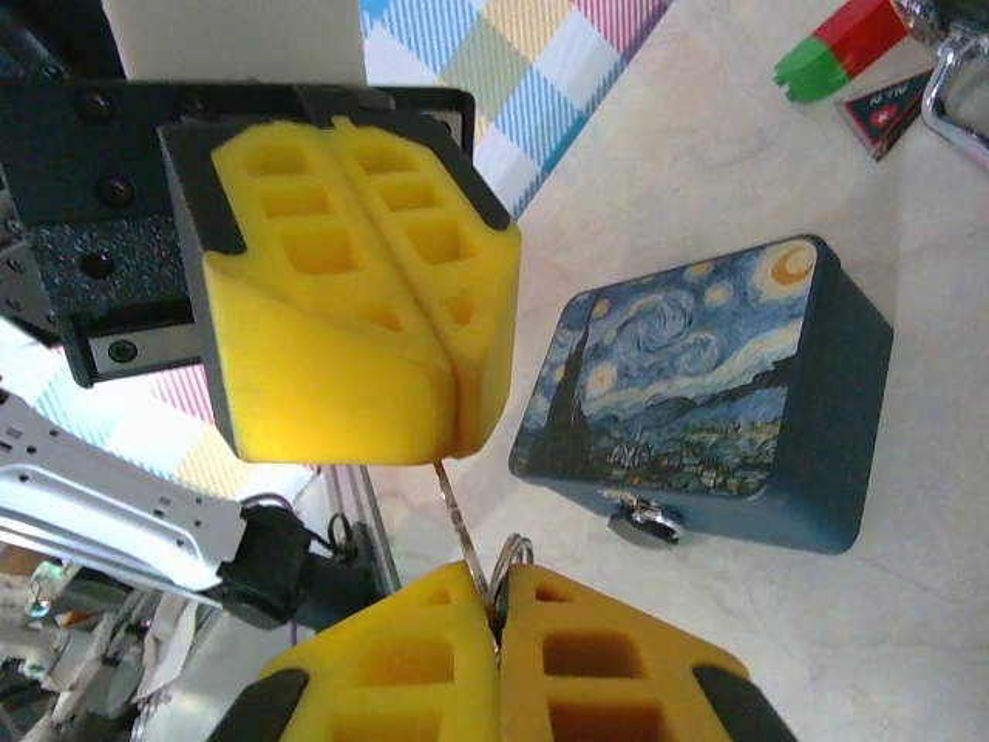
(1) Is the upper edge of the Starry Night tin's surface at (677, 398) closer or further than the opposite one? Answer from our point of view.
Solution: further
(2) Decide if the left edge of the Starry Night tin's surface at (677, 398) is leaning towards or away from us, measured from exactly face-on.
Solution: away from us
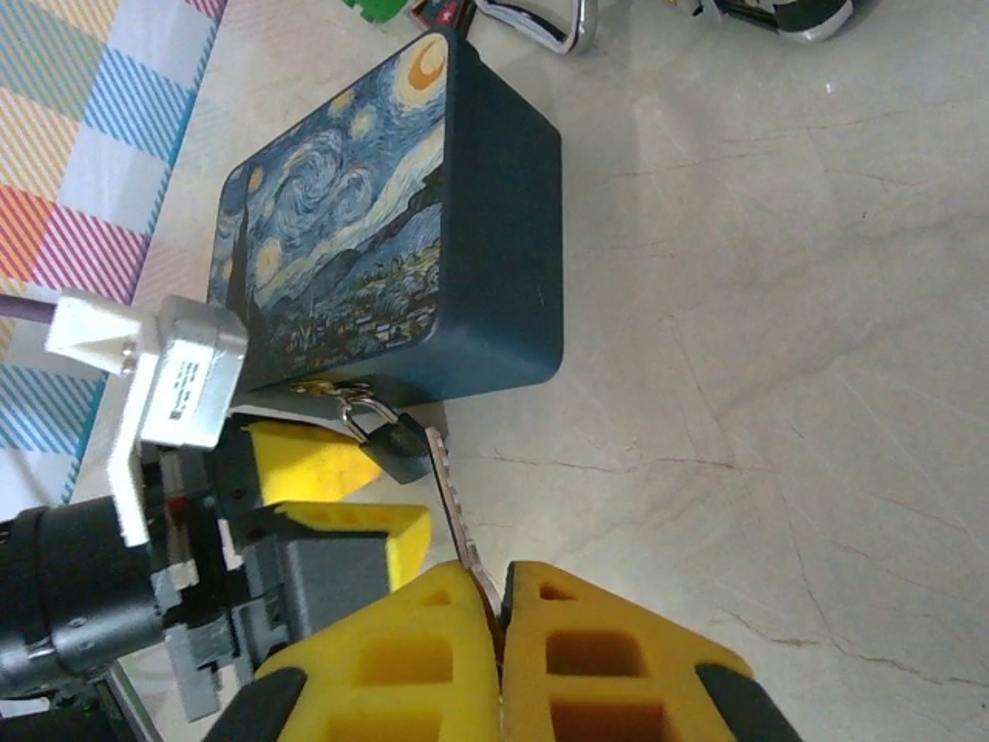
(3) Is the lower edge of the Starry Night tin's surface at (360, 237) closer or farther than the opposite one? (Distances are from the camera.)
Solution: closer
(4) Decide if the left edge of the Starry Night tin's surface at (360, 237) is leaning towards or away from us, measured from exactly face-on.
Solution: away from us
